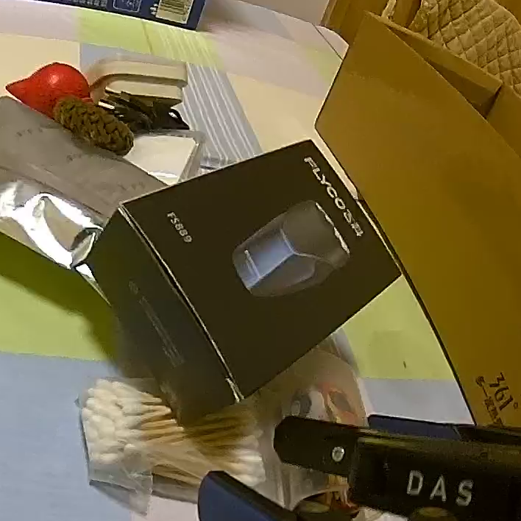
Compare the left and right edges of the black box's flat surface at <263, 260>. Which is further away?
Right

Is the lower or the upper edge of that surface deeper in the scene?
Upper

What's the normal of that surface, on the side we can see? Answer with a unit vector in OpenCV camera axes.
(0.56, -0.45, -0.69)

